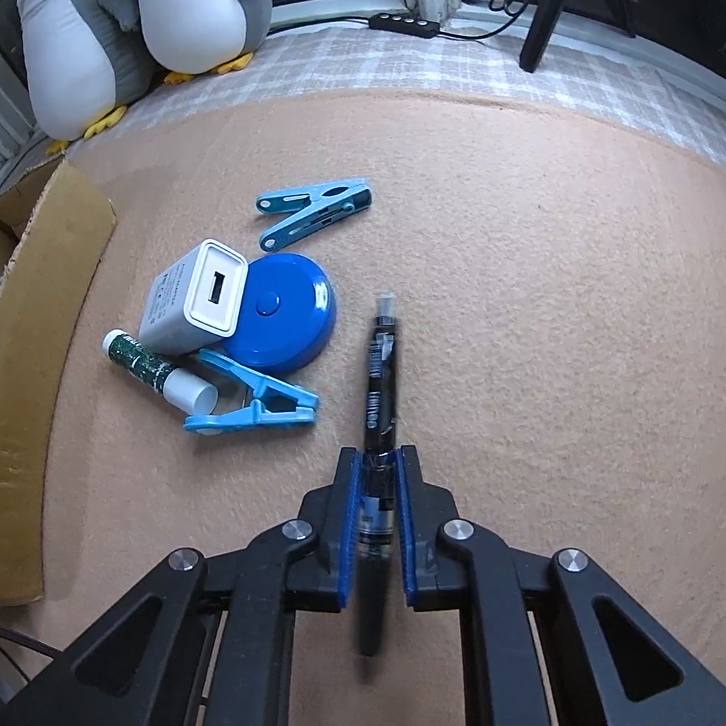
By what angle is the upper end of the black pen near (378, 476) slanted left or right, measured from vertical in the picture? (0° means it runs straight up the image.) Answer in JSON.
{"direction": "right", "degrees": 3}
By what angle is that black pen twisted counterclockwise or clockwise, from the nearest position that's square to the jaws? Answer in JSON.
{"direction": "clockwise", "degrees": 3}
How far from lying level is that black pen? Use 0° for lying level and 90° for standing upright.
2°
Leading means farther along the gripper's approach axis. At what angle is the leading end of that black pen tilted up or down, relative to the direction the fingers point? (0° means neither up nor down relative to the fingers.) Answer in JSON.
{"direction": "up", "degrees": 59}
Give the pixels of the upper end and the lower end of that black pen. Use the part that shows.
(387, 292) and (368, 657)
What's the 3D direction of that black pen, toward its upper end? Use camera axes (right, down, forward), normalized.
(0.06, -0.96, 0.27)
